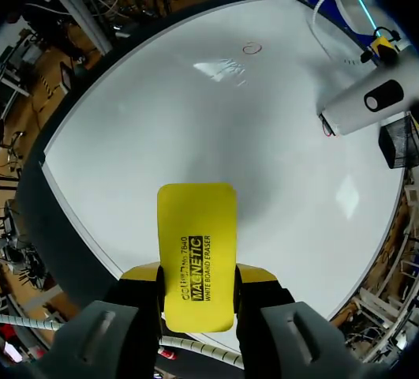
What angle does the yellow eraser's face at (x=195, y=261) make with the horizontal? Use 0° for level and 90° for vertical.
5°
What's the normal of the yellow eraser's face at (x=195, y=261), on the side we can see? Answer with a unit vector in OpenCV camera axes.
[0.04, -0.12, -0.99]
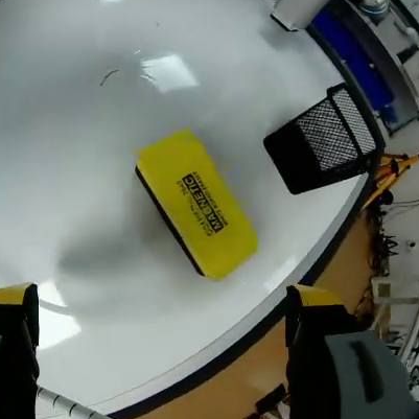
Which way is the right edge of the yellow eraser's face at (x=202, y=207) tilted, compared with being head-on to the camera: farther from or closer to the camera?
Farther
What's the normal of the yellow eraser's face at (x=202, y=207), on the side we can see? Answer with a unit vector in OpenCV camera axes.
[0.37, -0.14, -0.92]
